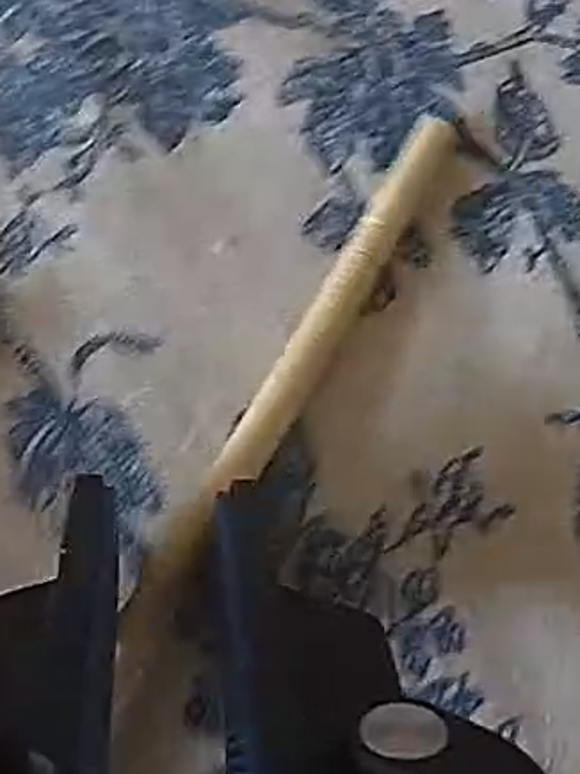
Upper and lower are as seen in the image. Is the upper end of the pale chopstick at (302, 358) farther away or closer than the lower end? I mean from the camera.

farther away

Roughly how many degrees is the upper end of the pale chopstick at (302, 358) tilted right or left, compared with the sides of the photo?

right by 33 degrees

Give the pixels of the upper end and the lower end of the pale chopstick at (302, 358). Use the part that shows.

(449, 120) and (149, 591)

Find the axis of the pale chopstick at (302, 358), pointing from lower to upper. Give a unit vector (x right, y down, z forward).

(0.49, -0.78, 0.39)

